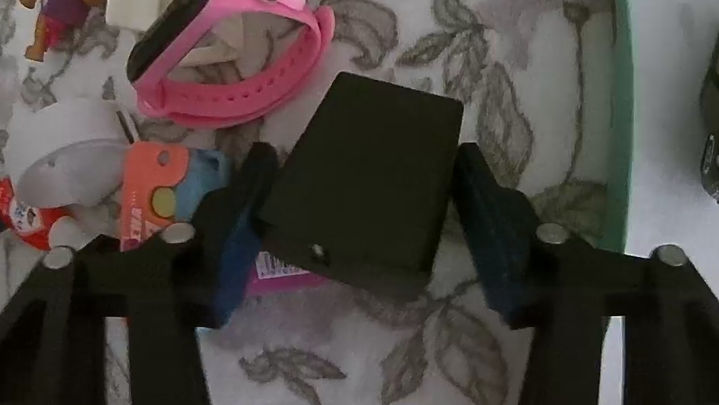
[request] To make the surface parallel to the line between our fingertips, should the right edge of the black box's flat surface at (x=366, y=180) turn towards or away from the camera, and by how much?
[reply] turn it 1° towards the camera
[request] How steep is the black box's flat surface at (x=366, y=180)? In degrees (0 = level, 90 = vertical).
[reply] 33°
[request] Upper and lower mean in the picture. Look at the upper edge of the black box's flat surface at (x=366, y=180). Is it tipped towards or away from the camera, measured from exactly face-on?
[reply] away
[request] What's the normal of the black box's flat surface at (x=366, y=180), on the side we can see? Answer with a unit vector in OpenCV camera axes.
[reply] x=0.02, y=-0.48, z=-0.87
